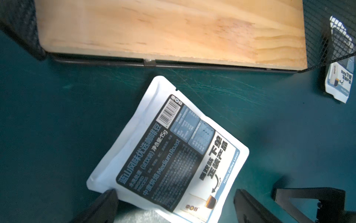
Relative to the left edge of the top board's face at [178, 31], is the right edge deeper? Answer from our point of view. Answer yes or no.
yes
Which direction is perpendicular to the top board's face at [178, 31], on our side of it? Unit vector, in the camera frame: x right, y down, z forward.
(0.35, -0.07, -0.93)
